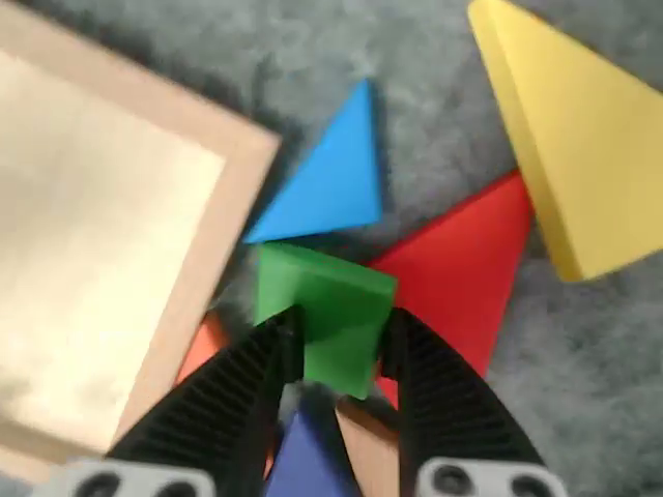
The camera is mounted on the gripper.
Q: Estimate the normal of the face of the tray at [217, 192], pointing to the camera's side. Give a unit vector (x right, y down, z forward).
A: [-0.01, 0.32, -0.95]
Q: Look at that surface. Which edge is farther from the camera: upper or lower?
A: the lower edge
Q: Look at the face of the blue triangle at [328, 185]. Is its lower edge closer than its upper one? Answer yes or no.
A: no
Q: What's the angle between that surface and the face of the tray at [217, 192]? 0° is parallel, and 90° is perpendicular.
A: 2°
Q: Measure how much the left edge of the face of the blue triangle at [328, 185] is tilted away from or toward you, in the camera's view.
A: 1° toward me
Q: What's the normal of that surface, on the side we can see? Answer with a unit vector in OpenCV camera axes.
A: [0.02, 0.31, -0.95]
